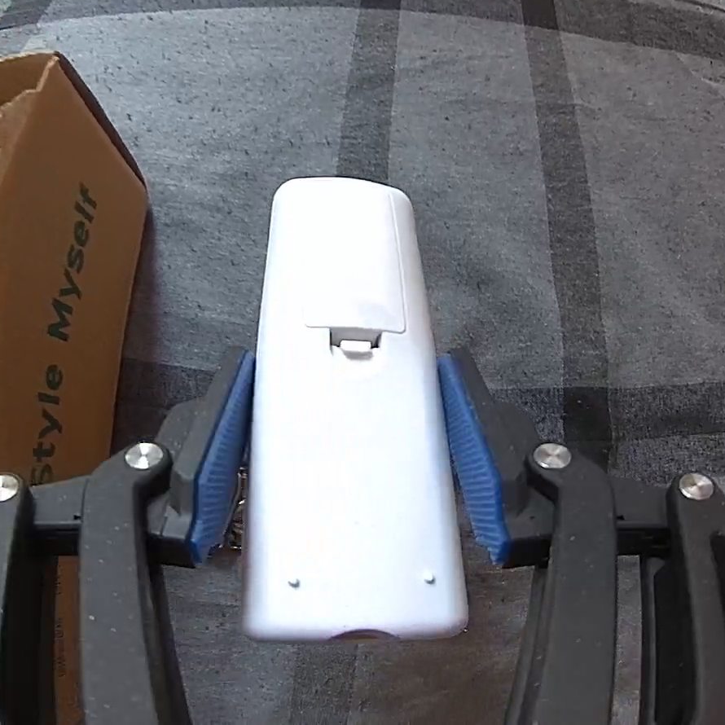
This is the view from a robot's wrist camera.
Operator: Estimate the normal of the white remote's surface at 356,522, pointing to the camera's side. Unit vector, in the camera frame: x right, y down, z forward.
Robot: x=0.09, y=-0.56, z=-0.82
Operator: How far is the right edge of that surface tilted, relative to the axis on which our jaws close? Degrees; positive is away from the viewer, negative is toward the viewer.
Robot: 4
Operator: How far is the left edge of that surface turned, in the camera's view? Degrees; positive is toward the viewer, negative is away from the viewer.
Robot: 5
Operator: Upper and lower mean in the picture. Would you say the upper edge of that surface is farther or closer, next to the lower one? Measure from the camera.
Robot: Farther.
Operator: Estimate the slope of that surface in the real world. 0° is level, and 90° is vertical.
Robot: 27°.
